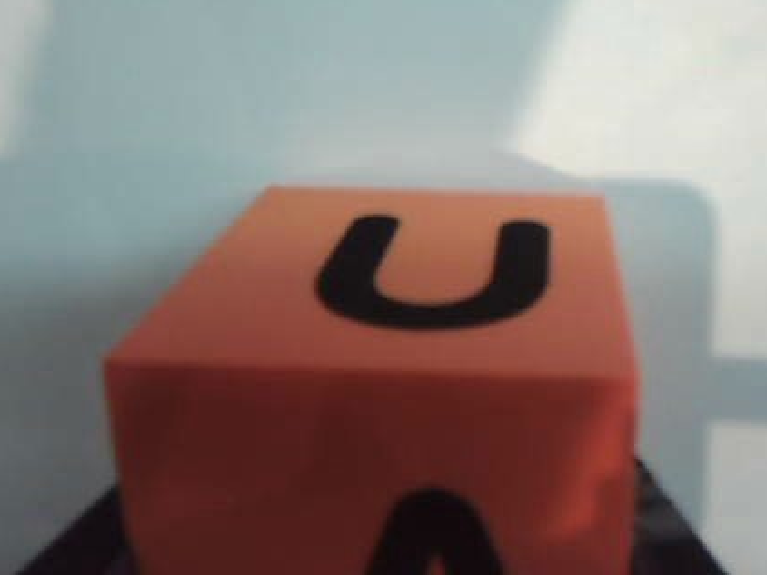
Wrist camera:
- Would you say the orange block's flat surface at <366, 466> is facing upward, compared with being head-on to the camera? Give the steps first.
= Normal (right, down, forward): x=-0.13, y=0.37, z=-0.92
Result: no
